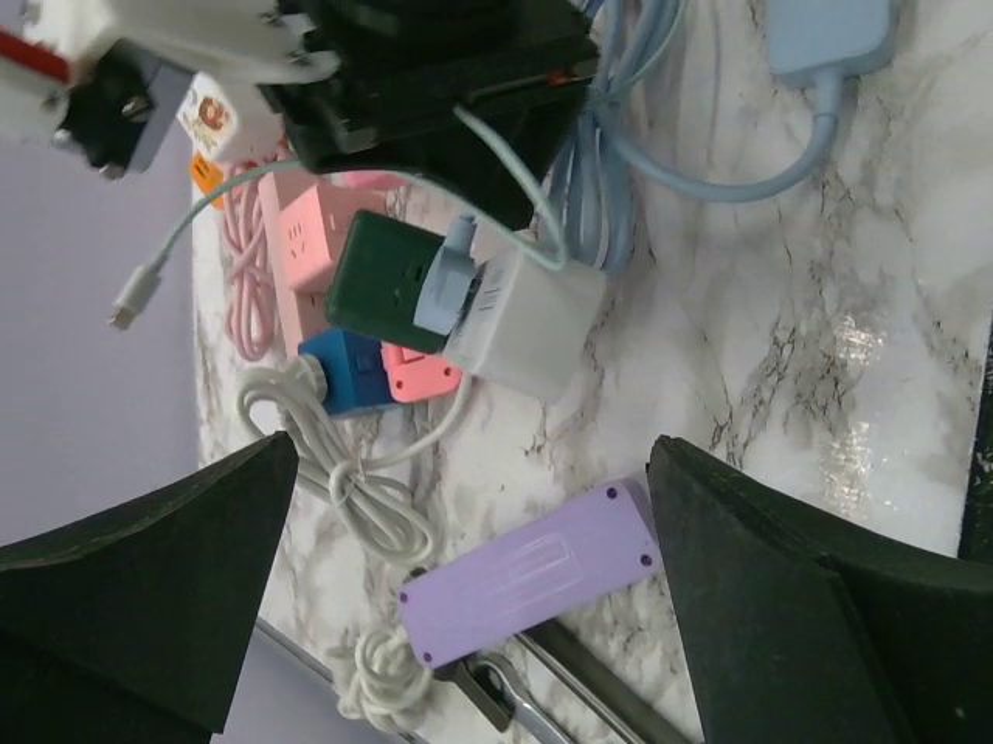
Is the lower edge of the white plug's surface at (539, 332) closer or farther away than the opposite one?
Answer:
farther away
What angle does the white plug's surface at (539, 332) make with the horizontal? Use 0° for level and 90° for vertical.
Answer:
54 deg
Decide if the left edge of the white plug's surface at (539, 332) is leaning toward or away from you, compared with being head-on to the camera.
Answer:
toward
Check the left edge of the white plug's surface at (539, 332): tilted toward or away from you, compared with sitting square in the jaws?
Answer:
toward
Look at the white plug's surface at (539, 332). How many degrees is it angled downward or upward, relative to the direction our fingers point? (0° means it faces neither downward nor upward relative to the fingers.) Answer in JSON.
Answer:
{"direction": "up", "degrees": 34}
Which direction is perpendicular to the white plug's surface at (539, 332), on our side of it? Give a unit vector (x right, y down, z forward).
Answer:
(0.21, 0.26, -0.94)
